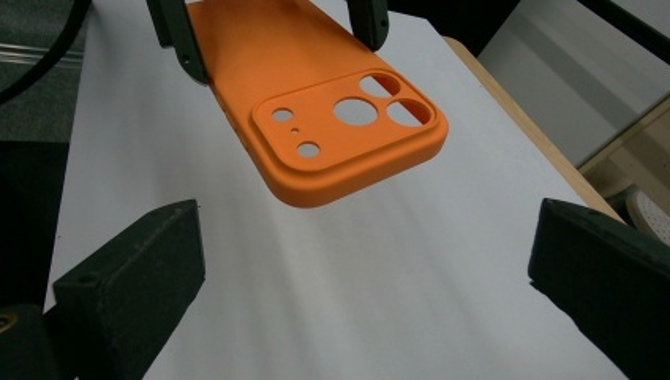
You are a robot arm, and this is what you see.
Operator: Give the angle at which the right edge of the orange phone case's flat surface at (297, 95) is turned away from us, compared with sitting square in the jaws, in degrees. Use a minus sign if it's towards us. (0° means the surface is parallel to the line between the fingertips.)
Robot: 2
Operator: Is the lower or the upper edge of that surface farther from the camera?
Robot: The upper edge.
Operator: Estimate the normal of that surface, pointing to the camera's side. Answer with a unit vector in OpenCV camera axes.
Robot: x=0.05, y=-0.64, z=-0.76
